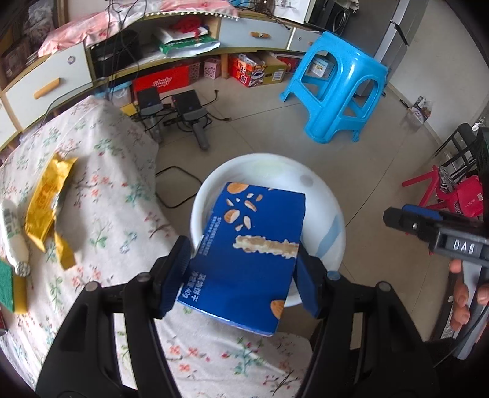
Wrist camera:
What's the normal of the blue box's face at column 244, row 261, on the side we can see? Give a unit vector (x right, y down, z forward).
(-0.04, -0.55, -0.83)
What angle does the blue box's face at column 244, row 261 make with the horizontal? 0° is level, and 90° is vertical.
15 deg
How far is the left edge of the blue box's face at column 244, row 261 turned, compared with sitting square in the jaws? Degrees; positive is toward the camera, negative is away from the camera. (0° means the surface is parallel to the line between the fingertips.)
-5
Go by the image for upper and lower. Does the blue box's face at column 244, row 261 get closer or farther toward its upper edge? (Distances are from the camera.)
farther
